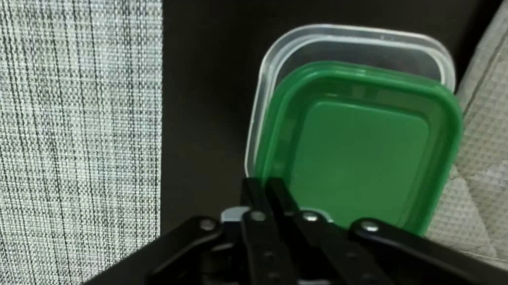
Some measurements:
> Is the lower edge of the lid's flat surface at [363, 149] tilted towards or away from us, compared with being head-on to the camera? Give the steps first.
Normal (right, down, forward): x=0.15, y=0.27, z=-0.95
Result: away
